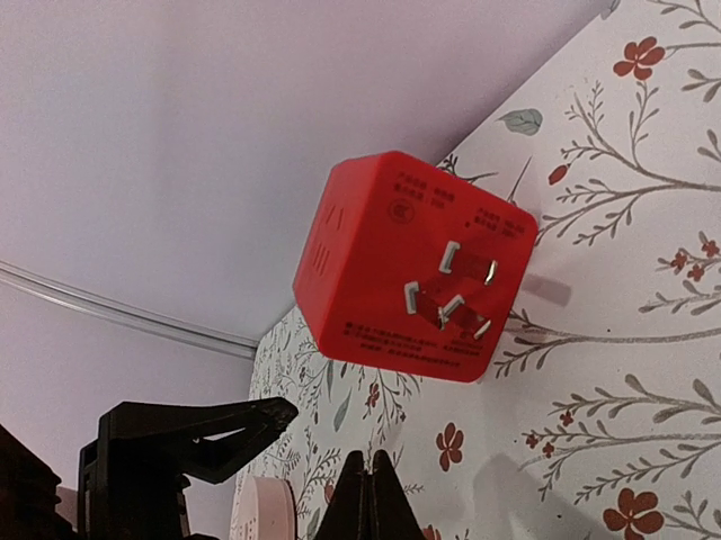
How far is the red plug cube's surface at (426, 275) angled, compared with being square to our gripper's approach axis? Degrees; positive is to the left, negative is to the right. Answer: -17
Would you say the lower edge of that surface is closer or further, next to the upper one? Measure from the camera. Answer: Further.
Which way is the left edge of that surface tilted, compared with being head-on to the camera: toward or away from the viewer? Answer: Toward.
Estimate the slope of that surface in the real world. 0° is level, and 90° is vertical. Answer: 90 degrees.
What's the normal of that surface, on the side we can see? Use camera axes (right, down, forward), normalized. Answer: x=0.29, y=0.22, z=-0.93
